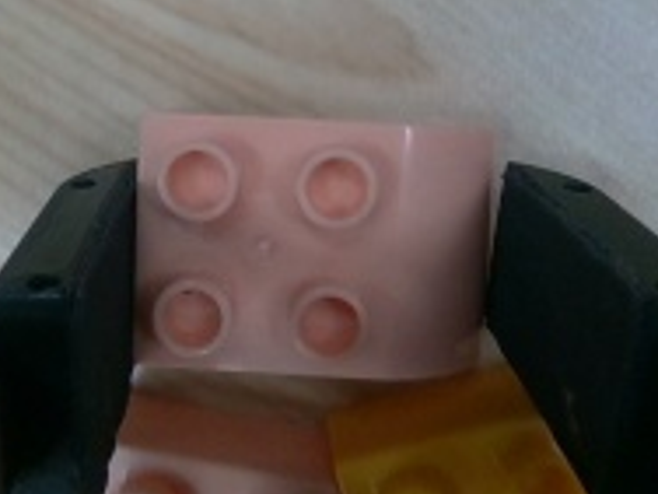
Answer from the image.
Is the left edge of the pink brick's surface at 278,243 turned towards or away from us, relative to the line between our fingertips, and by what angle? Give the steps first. Normal (right, down, forward): x=0.02, y=0.15, z=-0.99
Line between the fingertips: x=0.99, y=0.00, z=0.12
Result: away by 6°
